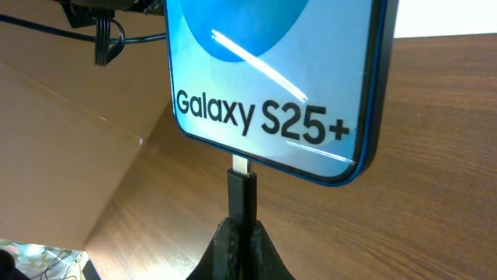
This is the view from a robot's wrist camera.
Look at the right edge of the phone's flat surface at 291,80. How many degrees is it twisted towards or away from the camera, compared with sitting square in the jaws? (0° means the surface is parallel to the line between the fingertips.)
Towards the camera by 38 degrees
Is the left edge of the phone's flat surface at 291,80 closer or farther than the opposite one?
Farther
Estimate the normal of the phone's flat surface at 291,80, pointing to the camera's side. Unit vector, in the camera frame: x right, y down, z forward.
[-0.61, 0.24, -0.76]
